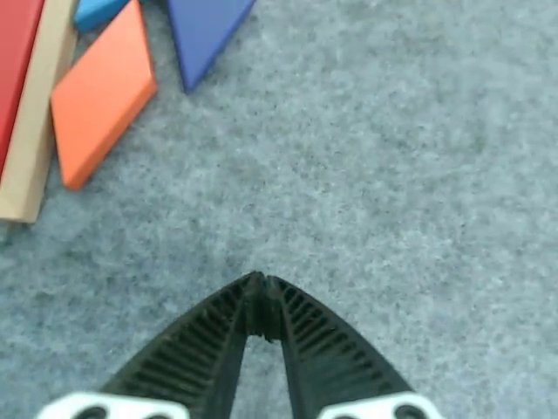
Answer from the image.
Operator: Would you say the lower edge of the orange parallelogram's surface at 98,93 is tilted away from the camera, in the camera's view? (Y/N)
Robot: N
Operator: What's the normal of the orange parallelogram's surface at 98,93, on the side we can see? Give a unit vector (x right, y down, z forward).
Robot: [0.05, -0.20, -0.98]
